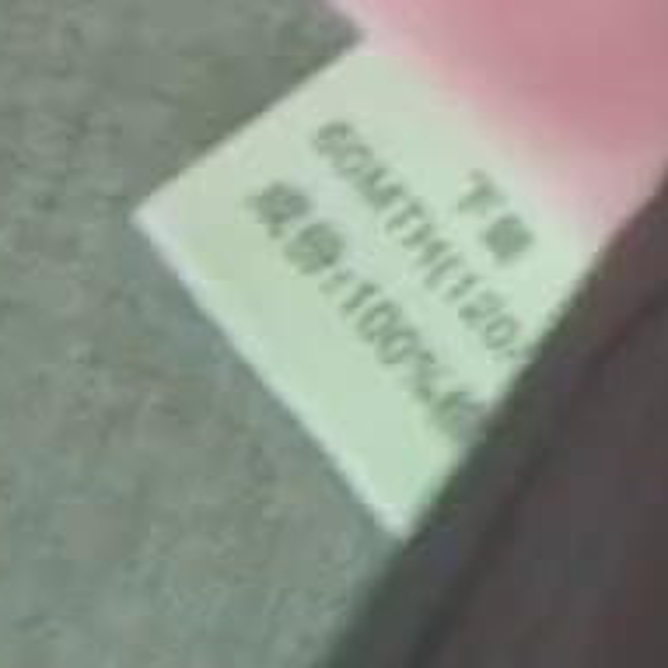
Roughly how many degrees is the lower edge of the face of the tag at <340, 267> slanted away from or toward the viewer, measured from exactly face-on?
Away from the viewer by 16 degrees.
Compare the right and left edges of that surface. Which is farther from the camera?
The left edge.
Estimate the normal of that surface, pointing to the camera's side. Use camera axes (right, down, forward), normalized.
x=-0.49, y=0.26, z=-0.83
